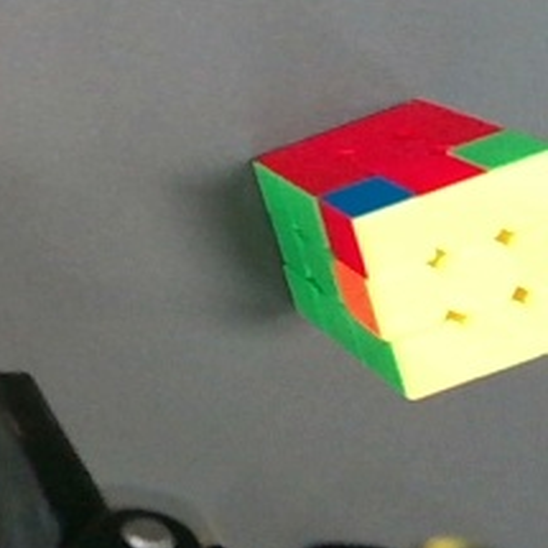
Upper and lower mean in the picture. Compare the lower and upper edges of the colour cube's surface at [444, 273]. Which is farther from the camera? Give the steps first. Normal (right, down, forward): [0.44, 0.36, -0.82]
Result: the lower edge
